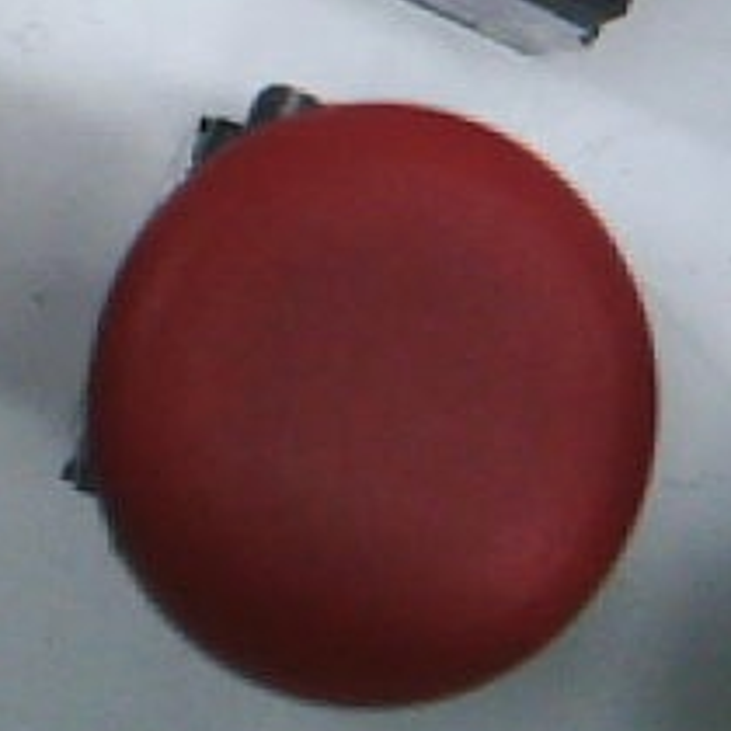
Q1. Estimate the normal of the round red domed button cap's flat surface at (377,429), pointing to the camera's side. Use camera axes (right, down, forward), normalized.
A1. x=0.17, y=0.05, z=-0.98

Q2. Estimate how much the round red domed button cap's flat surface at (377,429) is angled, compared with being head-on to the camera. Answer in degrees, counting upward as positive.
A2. -5

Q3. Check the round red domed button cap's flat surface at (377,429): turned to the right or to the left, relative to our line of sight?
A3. To the right

